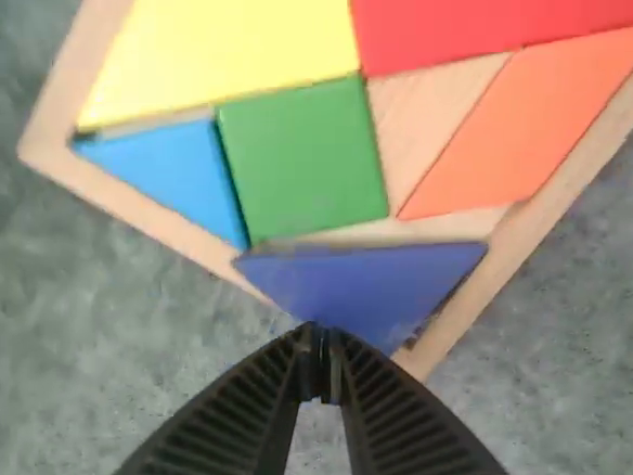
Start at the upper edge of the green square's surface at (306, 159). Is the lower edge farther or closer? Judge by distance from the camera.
Farther.
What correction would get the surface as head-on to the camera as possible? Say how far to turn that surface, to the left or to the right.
Turn it right by 4 degrees.
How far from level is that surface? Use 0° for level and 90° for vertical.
2 degrees.
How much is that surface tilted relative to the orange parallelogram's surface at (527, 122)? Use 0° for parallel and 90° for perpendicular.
1 degree.
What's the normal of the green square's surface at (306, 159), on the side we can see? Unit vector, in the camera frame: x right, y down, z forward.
[-0.05, 0.32, -0.94]
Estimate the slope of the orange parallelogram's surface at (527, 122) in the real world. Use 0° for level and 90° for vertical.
1 degree.
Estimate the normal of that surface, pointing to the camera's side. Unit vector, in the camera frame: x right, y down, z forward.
[-0.04, 0.30, -0.95]
